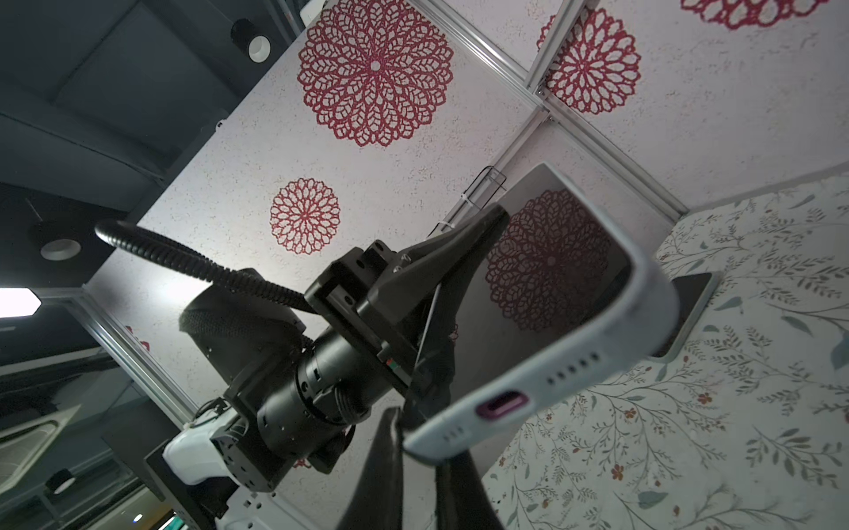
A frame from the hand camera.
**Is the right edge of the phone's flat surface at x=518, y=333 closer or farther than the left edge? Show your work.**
Normal (right, down, forward): x=-0.70, y=-0.70, z=-0.14
Result: Closer.

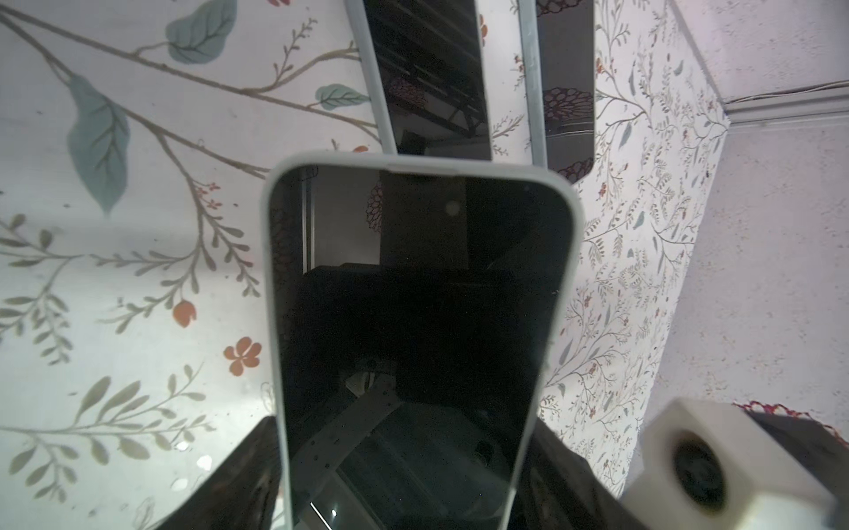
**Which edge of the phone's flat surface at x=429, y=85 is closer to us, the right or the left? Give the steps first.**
Normal (right, down, forward): x=0.61, y=0.23, z=-0.75
Result: The left edge.

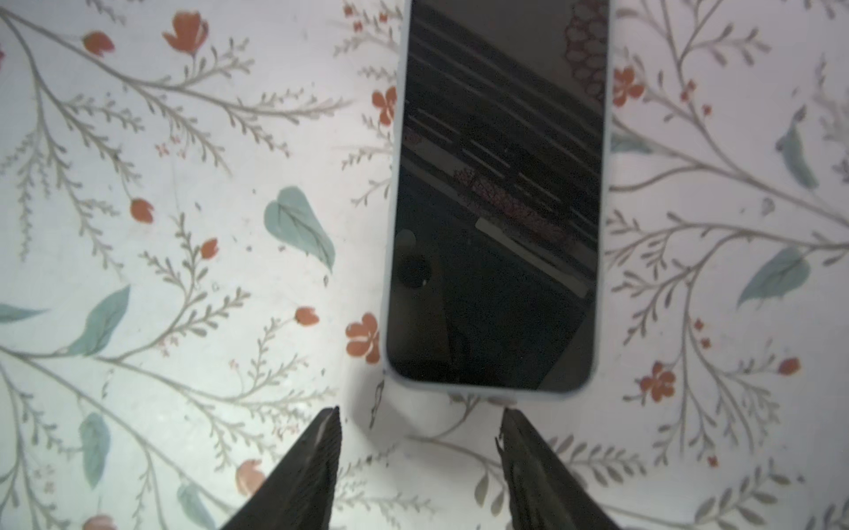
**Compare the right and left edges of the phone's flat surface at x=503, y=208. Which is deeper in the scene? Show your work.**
Normal (right, down, forward): x=0.07, y=0.00, z=-1.00
Result: The right edge.

